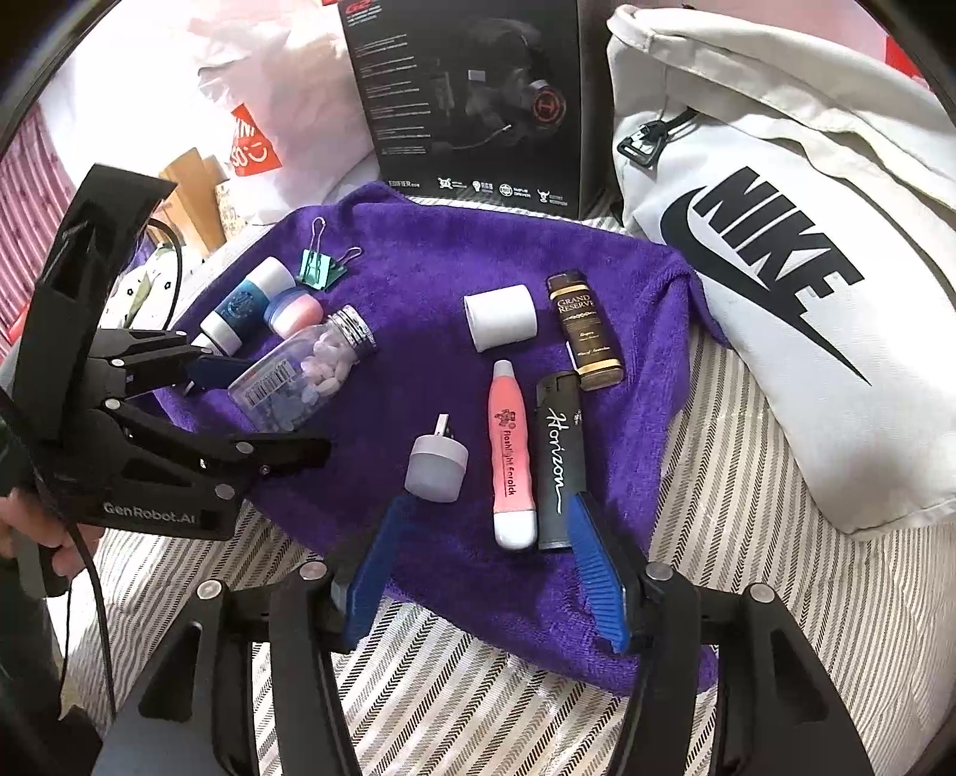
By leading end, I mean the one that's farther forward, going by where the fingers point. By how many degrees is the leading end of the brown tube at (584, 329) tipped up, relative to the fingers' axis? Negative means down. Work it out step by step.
Ends: upper (562, 271); lower (605, 388)
Axis, lower to upper (right, down, forward): (-0.08, -0.81, 0.57)
Fingers: (0.02, -0.21, 0.98)
Result: 43
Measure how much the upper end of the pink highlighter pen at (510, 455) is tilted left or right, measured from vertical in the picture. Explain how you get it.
Ends: upper (501, 360); lower (518, 550)
Result: left by 5 deg
